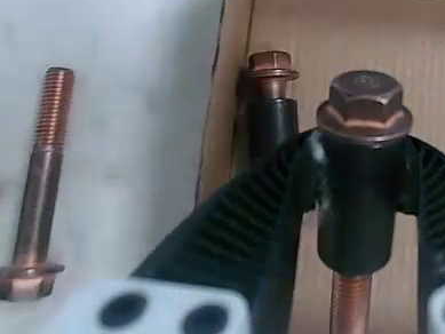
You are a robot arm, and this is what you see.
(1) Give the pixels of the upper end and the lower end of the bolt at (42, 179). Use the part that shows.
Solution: (61, 68) and (25, 299)
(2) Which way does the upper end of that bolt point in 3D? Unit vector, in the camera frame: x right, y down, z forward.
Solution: [0.04, -0.99, 0.11]
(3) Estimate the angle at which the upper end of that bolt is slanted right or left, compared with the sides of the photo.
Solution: Right by 9 degrees
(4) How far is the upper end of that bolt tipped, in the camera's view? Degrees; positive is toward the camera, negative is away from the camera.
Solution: -5
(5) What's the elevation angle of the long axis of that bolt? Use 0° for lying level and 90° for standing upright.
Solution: 5 degrees
